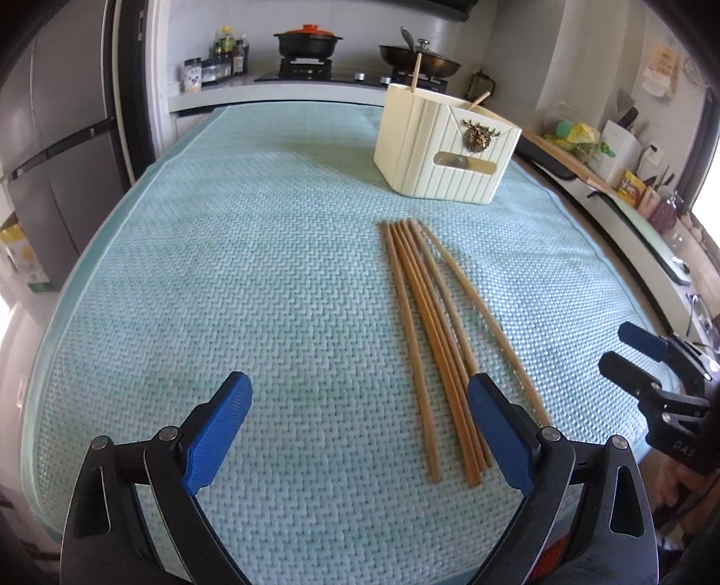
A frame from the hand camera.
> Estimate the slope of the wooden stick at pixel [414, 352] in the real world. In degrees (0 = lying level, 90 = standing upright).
1°
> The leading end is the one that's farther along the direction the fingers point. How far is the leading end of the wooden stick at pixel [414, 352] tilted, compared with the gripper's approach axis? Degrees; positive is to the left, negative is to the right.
5
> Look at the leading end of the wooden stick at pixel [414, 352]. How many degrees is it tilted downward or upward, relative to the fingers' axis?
upward by 35°
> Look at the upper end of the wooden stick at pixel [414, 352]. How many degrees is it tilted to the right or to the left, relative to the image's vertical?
to the left by 11°
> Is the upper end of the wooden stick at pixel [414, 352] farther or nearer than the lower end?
farther
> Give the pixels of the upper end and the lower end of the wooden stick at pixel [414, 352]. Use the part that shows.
[384, 221] and [436, 482]
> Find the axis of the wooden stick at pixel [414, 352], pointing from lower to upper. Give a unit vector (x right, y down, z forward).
(-0.07, -0.75, 0.65)
